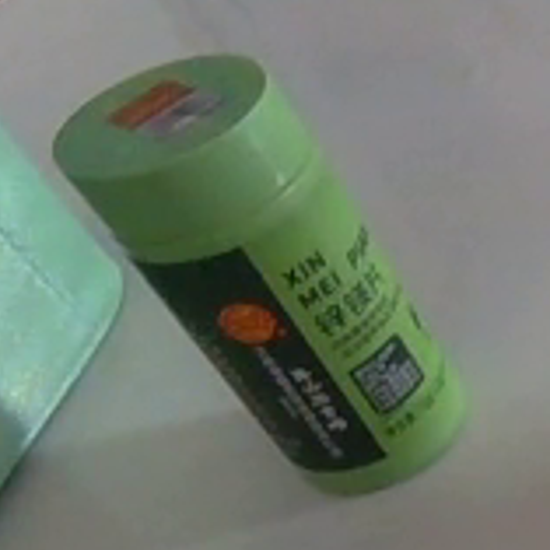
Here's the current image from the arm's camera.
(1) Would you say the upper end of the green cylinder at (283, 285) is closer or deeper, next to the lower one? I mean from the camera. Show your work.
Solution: Ends: upper (137, 75); lower (412, 472)
Axis, lower to upper (right, down, forward): x=-0.45, y=-0.76, z=-0.47
Result: closer
